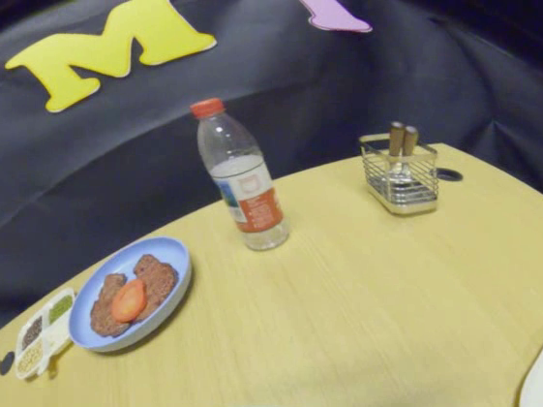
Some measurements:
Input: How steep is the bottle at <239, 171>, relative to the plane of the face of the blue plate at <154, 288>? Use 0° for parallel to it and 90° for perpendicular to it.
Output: 81°
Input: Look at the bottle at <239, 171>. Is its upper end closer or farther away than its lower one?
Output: closer
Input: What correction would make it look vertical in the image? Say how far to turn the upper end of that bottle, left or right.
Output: turn it right by 25°
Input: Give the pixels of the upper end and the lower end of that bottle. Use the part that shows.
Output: <203, 100> and <272, 247>
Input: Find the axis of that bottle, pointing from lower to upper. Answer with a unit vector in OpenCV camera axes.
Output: [-0.27, -0.89, -0.36]
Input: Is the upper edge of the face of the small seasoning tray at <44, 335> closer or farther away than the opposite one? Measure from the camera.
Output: farther away
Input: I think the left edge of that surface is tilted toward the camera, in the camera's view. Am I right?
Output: no
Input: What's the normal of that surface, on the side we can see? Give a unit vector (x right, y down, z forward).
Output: [-0.28, -0.84, -0.47]
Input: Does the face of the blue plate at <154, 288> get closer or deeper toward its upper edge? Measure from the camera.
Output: deeper
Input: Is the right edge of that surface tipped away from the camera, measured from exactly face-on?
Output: no
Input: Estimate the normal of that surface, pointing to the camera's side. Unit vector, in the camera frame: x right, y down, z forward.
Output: [-0.28, -0.82, -0.50]
